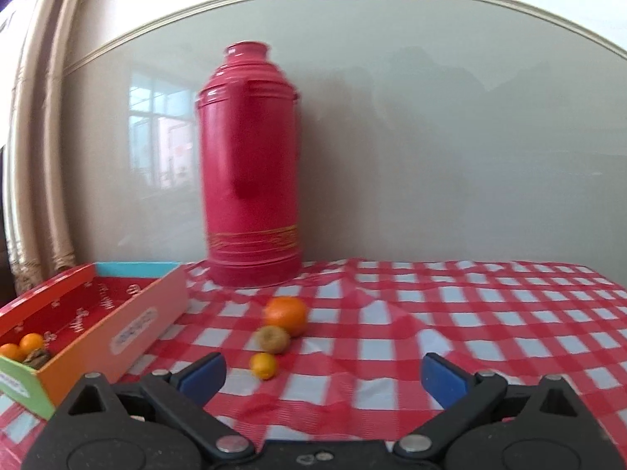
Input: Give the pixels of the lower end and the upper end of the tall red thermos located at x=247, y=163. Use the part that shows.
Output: x=255, y=287 and x=248, y=41
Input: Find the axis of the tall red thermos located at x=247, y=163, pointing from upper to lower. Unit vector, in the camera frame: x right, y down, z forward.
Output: x=0.01, y=0.97, z=0.25
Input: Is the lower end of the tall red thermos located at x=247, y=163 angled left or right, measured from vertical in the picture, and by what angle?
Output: Right by 2°
